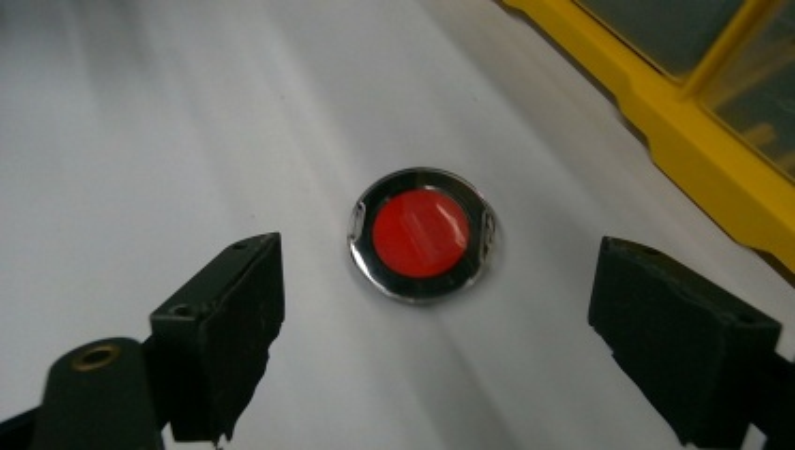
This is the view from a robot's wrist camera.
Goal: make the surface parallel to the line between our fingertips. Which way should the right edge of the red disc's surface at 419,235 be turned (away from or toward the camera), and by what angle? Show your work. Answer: Normal (right, down, forward): [-0.11, -0.41, -0.90]
Line between the fingertips: [1.00, 0.01, 0.01]
Result: turn it 7° away from the camera
